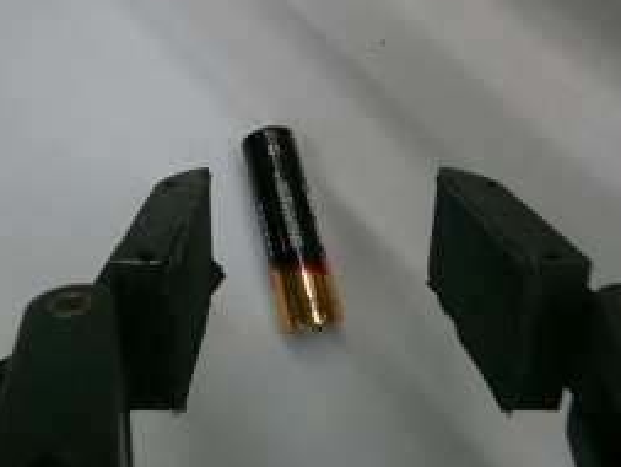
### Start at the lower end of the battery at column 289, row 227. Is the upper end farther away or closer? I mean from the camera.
Farther away.

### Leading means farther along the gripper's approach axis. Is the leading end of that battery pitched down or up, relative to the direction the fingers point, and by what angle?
52 degrees up.

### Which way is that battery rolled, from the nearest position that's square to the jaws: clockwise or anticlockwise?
Anticlockwise.

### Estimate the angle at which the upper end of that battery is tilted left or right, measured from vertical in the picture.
14 degrees left.

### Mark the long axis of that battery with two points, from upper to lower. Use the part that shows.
column 264, row 128 and column 315, row 331

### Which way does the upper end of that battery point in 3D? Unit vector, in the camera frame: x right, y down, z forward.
(-0.25, -0.94, 0.23)

